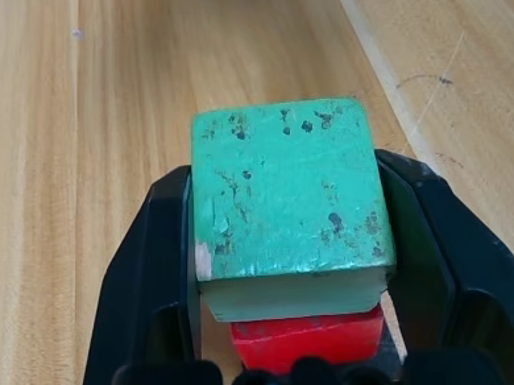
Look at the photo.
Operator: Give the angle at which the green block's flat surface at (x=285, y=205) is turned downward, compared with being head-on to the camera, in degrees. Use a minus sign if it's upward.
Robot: -26
